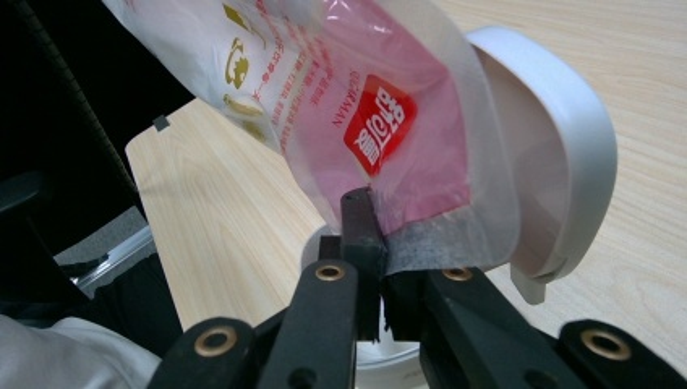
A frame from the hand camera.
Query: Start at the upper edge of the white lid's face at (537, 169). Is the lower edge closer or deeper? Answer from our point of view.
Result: deeper
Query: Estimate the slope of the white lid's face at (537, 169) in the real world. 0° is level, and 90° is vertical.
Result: 86 deg
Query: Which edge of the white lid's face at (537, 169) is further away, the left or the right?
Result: left
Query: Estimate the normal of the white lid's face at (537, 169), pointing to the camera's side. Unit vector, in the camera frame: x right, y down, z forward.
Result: x=-0.94, y=0.33, z=0.00
